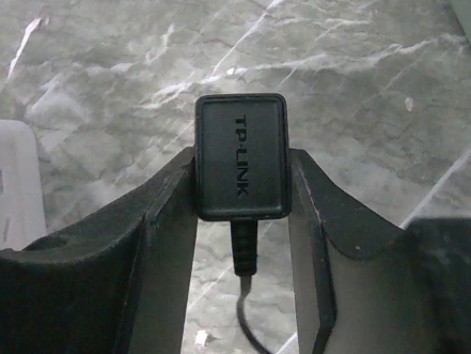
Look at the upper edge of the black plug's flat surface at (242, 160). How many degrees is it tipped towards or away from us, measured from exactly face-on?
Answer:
3° away from us
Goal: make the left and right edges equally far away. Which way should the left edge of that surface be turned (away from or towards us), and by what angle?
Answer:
turn it 1° towards us
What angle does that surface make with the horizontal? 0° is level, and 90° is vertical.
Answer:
6°
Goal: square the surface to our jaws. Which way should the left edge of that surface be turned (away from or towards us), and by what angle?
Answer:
turn it 2° away from us
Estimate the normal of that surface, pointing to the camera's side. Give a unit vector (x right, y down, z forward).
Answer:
[-0.03, -0.02, -1.00]
